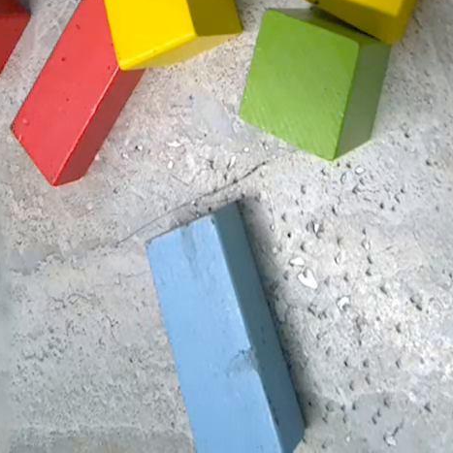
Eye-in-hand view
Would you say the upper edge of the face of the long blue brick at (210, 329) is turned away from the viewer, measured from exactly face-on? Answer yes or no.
No
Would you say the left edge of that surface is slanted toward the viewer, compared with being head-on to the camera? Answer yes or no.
No
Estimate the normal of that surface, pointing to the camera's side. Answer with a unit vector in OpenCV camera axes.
x=-0.49, y=0.23, z=-0.84
